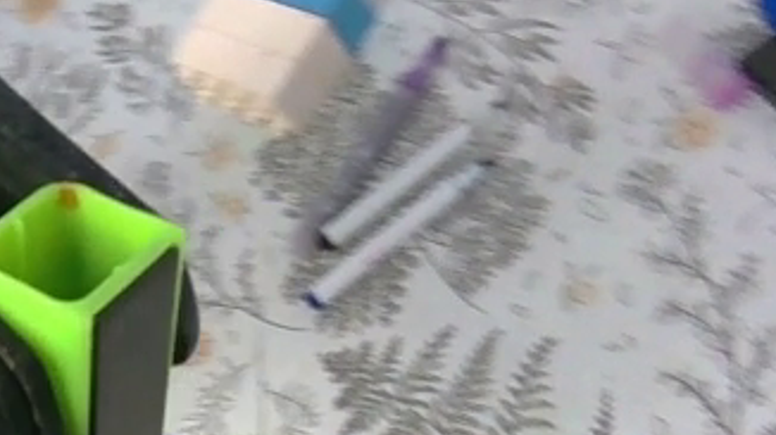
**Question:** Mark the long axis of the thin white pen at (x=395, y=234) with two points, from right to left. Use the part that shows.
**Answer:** (x=489, y=159) and (x=307, y=303)

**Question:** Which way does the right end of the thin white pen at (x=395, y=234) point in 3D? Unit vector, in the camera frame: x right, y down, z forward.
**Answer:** x=0.78, y=-0.62, z=0.03

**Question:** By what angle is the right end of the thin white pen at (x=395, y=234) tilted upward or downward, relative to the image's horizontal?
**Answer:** 38 deg up

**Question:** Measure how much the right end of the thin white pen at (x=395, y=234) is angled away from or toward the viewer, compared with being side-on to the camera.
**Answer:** 2 deg away

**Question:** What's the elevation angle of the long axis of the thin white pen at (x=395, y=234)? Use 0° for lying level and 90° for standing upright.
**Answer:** 1 deg

